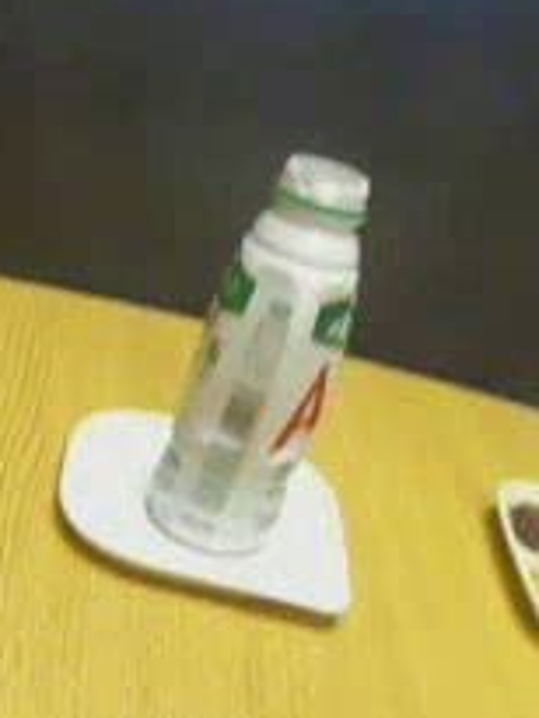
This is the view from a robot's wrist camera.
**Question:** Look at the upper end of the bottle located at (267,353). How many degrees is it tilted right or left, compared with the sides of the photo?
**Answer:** Right by 19°

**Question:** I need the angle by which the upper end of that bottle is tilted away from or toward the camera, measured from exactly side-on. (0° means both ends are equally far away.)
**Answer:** Toward the camera by 17°

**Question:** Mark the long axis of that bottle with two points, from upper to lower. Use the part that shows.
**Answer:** (329,158) and (197,548)

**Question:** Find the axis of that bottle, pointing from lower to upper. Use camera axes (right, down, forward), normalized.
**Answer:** (0.29, -0.91, -0.29)

